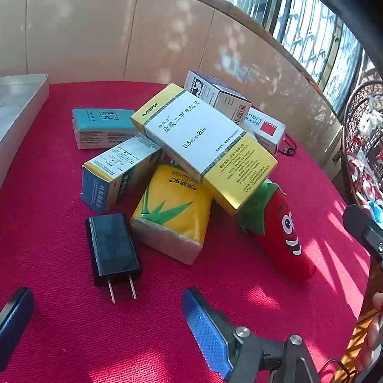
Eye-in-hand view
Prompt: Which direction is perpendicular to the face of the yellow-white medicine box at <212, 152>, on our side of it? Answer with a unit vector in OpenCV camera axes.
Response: x=0.01, y=-0.29, z=-0.96

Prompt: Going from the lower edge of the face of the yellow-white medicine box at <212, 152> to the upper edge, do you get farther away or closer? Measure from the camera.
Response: Farther away

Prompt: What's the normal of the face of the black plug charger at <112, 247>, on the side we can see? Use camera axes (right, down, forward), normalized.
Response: x=0.36, y=-0.67, z=-0.65

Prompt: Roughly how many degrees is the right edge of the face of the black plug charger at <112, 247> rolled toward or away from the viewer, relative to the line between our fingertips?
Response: 2° away

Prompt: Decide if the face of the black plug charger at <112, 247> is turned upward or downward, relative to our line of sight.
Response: Up

